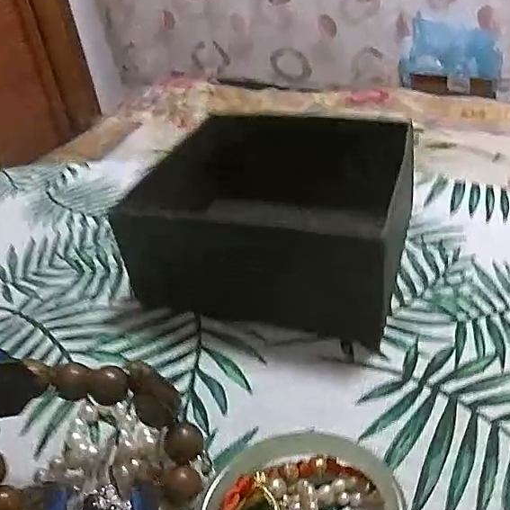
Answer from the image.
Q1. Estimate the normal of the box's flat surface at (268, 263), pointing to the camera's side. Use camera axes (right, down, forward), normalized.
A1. x=-0.34, y=0.56, z=-0.75

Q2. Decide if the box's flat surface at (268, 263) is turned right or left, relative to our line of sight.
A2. Left.

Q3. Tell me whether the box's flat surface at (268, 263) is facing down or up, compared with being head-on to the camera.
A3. Down.

